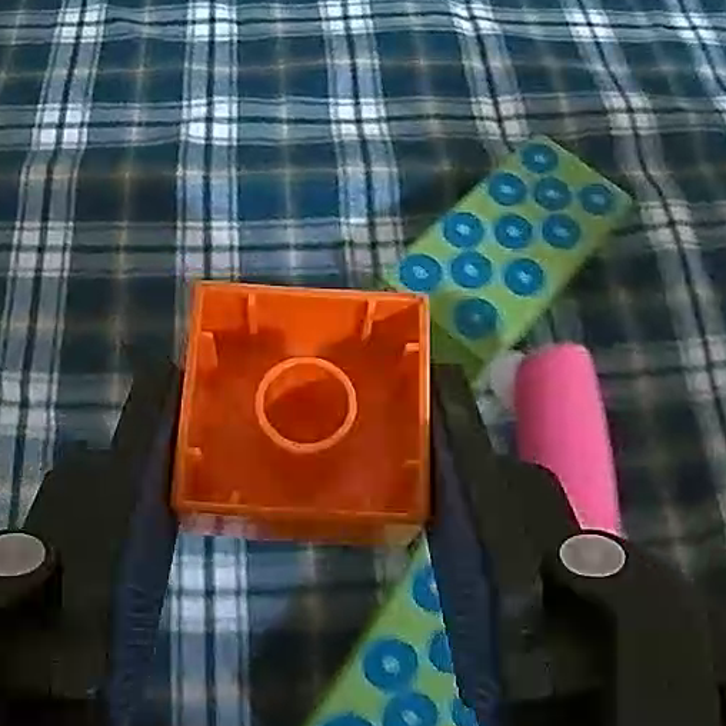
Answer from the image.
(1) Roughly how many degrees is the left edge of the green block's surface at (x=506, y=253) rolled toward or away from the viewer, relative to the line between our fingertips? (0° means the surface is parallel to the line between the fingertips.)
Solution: 2 deg toward
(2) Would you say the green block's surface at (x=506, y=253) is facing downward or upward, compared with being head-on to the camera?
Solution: Up
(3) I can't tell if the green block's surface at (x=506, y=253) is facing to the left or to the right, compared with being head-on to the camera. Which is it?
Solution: Right
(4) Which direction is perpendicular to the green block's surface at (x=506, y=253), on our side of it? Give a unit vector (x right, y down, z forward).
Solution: [0.11, -0.44, -0.89]
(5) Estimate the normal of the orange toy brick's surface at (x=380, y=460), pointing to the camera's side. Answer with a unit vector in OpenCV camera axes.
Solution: [0.10, -0.38, -0.92]
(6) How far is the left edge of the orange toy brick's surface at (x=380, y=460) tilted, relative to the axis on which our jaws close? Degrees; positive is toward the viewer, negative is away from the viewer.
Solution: 1
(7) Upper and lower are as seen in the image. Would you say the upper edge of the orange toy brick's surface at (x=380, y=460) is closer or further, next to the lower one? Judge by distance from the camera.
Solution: Further
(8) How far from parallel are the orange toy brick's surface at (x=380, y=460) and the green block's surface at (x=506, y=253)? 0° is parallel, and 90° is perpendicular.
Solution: 4 deg
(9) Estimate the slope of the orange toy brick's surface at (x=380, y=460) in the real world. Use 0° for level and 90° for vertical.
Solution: 4 deg
